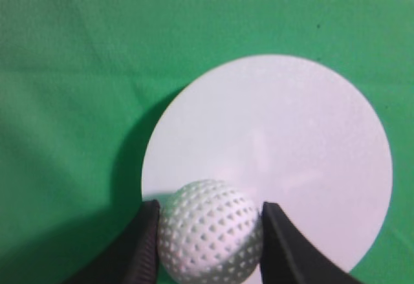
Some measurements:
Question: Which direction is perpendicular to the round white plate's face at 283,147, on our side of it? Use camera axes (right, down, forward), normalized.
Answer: [0.01, 0.12, -0.99]

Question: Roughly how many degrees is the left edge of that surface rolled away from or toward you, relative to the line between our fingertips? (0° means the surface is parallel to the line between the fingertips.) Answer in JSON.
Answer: {"direction": "toward", "degrees": 1}

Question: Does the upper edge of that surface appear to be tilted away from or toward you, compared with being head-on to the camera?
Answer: Toward

